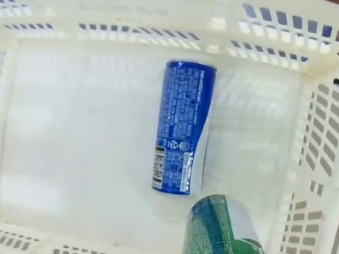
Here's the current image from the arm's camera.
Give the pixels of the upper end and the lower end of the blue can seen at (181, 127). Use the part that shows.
(193, 61) and (170, 193)
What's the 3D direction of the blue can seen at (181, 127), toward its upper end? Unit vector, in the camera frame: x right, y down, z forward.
(0.16, -0.98, 0.06)
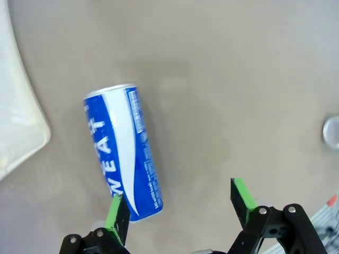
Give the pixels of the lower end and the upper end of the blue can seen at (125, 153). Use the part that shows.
(148, 216) and (107, 87)
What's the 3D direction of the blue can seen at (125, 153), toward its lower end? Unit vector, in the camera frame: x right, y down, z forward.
(0.24, 0.95, 0.19)
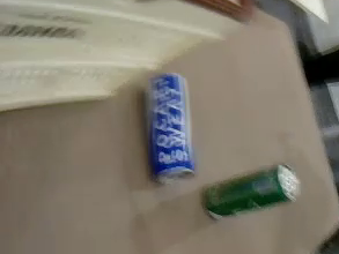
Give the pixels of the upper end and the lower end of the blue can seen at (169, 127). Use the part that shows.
(168, 73) and (171, 181)
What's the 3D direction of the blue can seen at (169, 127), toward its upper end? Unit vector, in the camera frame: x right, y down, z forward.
(-0.06, -0.92, 0.39)
